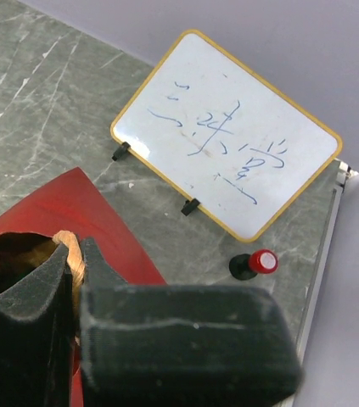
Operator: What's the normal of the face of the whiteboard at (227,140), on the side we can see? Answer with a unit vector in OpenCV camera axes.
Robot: (0.05, 0.11, -0.99)
